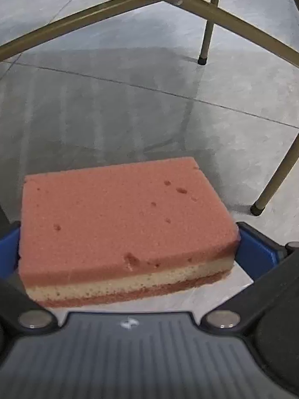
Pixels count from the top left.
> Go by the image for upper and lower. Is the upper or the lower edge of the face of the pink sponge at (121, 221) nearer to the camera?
The lower edge.
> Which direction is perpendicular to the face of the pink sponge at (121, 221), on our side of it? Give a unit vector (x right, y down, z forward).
(0.08, -0.74, -0.66)
